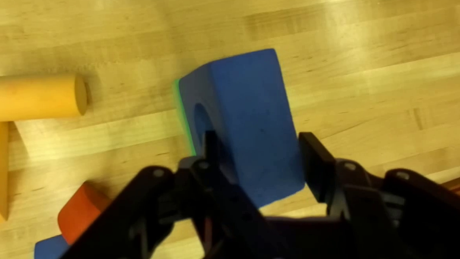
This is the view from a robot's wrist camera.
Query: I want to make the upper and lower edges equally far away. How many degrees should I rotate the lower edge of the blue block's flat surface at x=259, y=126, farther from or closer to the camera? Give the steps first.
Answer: Normal (right, down, forward): (0.31, -0.03, -0.95)
Result: Turn it 3° farther from the camera.
